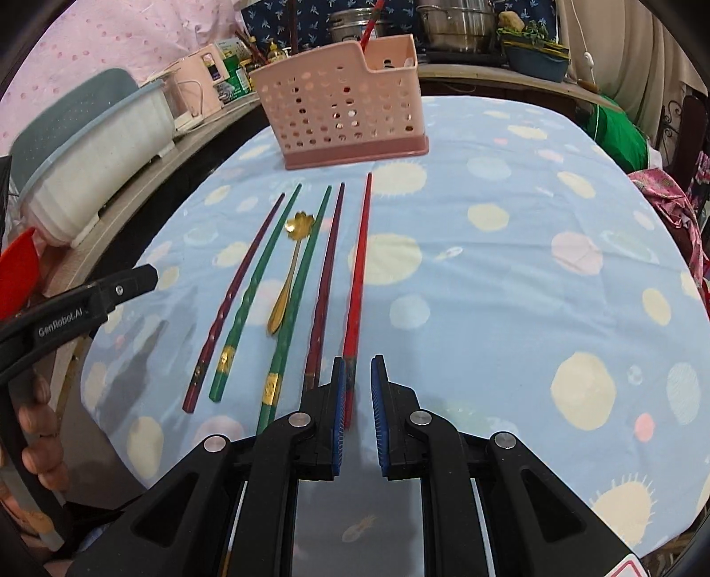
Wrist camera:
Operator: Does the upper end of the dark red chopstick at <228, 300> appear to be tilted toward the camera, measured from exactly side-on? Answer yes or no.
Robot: no
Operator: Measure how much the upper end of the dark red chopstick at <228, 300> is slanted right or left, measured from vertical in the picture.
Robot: 24° right
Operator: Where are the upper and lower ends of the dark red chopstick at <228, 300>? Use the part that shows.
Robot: <283, 193> and <187, 412>
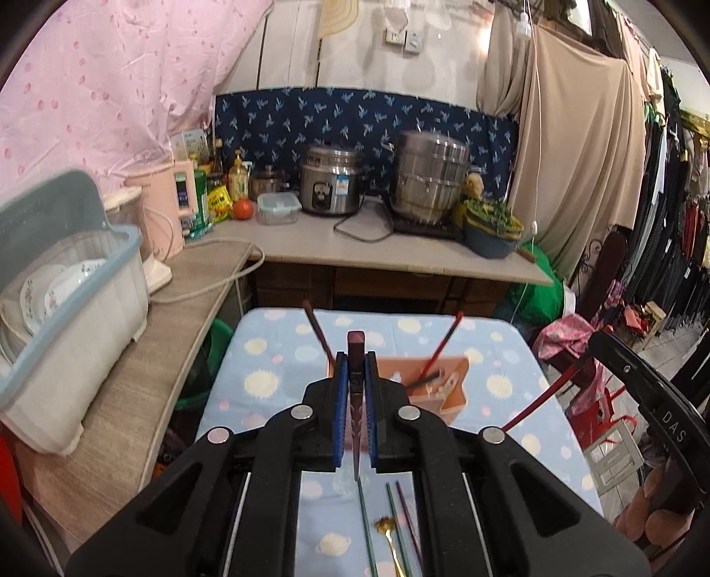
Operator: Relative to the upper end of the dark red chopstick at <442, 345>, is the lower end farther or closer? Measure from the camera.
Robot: farther
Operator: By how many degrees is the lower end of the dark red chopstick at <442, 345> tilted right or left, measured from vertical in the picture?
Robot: 33° left
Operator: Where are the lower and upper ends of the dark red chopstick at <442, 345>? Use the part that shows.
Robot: <420, 378> and <463, 312>
